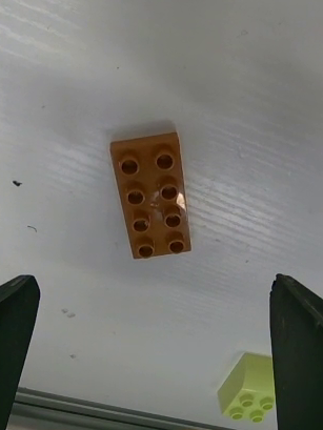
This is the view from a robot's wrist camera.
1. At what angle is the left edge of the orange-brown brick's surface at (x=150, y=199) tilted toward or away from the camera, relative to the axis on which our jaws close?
4° toward the camera
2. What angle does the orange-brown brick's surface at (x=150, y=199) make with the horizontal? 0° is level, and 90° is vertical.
1°
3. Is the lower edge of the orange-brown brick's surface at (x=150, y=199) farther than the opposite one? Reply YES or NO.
YES
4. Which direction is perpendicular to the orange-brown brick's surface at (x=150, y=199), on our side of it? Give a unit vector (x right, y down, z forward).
x=0.08, y=0.52, z=-0.85
